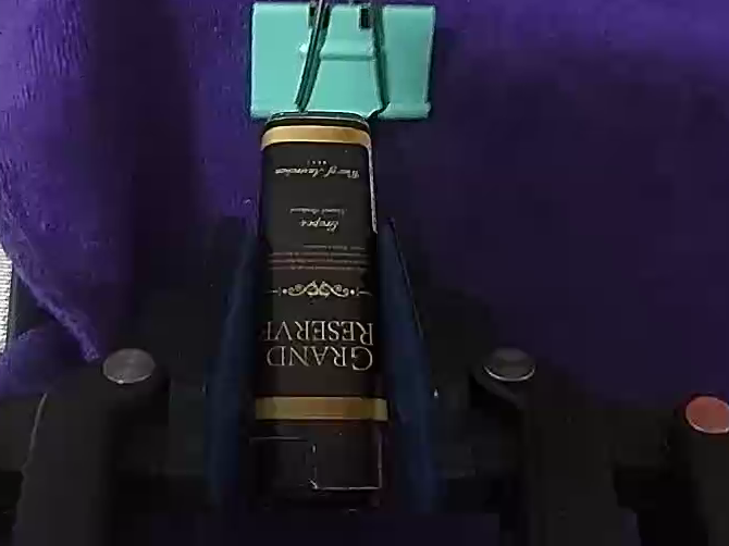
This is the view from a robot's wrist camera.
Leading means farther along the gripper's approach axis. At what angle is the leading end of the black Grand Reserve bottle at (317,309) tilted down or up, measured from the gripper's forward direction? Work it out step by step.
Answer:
Ends: upper (313,115); lower (321,501)
Axis, lower to upper (right, down, forward): (-0.05, -0.96, 0.27)
Fingers: (-0.08, -0.54, 0.84)
Result: up by 41°
